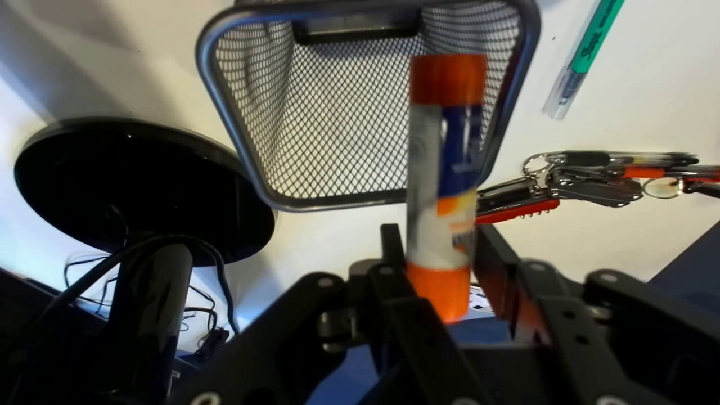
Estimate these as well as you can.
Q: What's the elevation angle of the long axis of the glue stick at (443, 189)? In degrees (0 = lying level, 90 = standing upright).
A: 37°
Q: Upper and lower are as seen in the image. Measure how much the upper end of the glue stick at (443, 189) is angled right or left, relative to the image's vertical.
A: 1° right
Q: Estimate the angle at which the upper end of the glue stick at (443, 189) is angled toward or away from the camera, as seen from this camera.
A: 19° toward the camera
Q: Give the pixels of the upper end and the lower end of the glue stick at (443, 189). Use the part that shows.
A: (446, 54) and (439, 321)
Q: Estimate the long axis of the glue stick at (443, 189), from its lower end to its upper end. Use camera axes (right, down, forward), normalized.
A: (-0.04, -0.94, -0.33)
